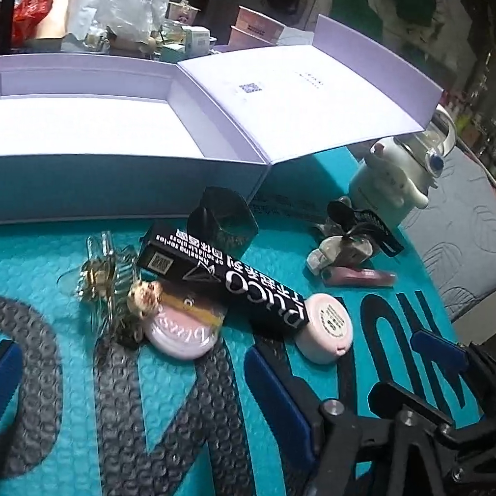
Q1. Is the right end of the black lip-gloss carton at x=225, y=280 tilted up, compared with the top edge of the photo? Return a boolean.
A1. false

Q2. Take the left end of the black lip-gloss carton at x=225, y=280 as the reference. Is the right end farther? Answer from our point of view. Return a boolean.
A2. true

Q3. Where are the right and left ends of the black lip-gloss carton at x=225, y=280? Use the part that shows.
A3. x=306, y=322 and x=141, y=239

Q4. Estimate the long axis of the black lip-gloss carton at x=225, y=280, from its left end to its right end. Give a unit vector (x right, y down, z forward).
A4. [0.80, 0.44, 0.40]

